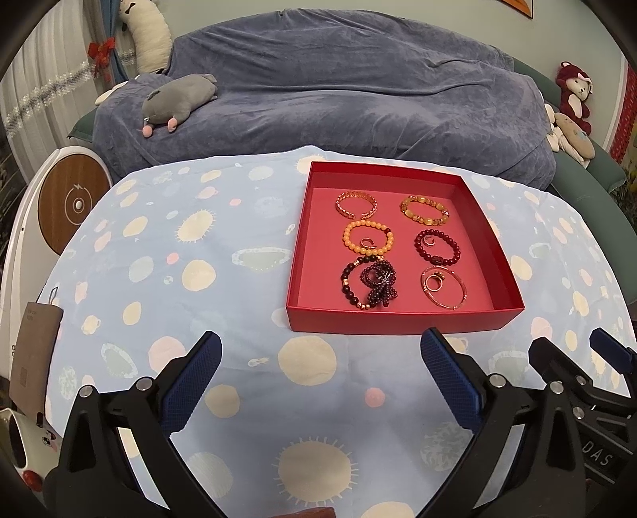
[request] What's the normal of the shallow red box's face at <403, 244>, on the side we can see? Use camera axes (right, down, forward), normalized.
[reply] x=-0.01, y=-0.62, z=-0.78
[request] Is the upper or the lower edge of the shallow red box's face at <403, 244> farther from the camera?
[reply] the upper edge
